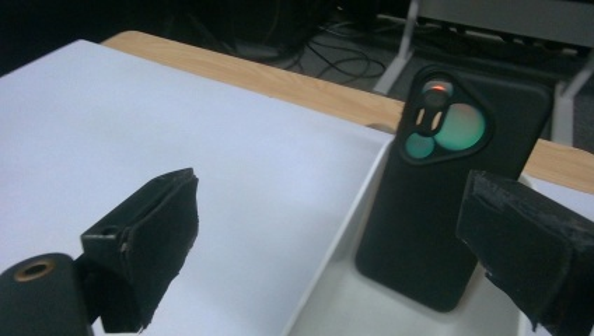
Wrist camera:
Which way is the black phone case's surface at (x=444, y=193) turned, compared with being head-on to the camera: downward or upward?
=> Downward
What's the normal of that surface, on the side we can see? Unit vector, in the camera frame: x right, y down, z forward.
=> (-0.40, 0.23, -0.89)
